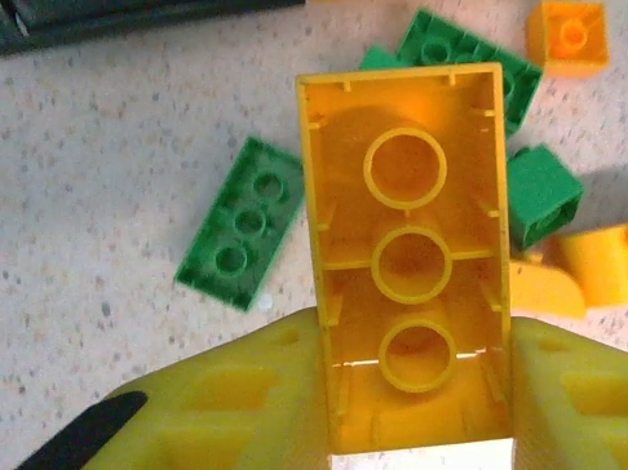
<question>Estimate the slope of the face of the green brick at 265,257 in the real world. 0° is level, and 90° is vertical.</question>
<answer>2°</answer>
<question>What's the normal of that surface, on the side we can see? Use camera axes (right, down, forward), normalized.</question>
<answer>x=-0.06, y=-0.02, z=-1.00</answer>
